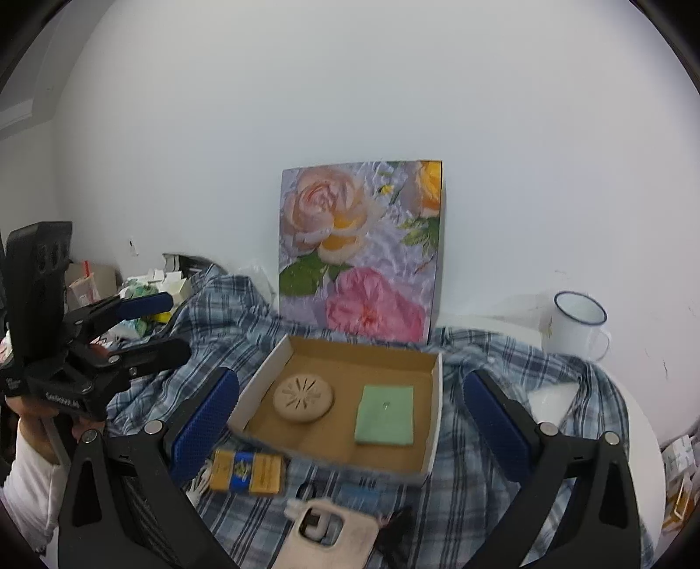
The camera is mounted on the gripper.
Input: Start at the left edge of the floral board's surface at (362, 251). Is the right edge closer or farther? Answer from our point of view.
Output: Closer.
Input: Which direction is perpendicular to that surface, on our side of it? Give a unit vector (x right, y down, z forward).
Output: (-0.41, 0.16, -0.90)
